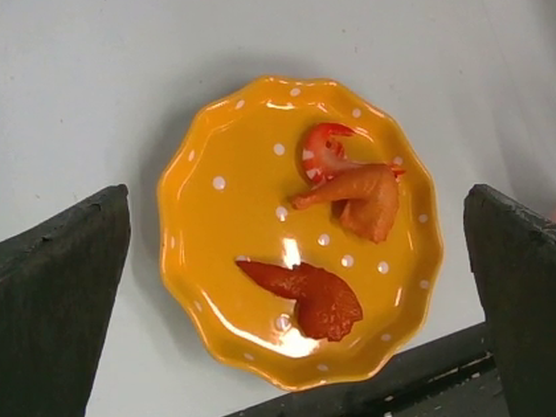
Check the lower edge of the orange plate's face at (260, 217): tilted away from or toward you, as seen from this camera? toward me
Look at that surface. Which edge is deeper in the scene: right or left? the right edge
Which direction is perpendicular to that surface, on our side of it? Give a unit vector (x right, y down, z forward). [0.36, -0.15, -0.92]
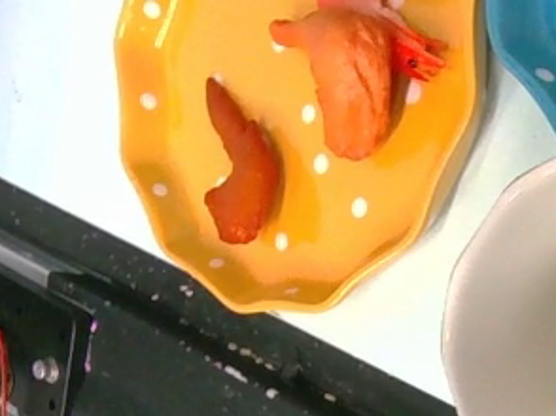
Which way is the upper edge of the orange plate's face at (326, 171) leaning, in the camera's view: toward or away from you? away from me
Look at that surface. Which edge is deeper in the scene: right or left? the left edge
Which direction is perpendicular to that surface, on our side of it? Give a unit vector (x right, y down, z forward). [-0.73, -0.11, -0.67]
